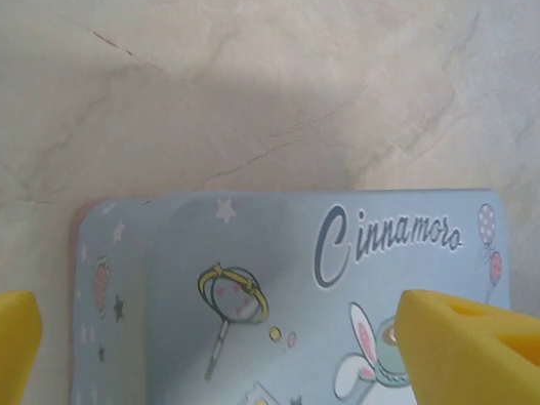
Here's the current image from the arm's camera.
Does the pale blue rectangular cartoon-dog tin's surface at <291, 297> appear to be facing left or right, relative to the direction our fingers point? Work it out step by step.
Normal (right, down, forward): x=0.66, y=0.01, z=-0.75
Fingers: x=-0.12, y=-0.53, z=0.84
Result: Right.
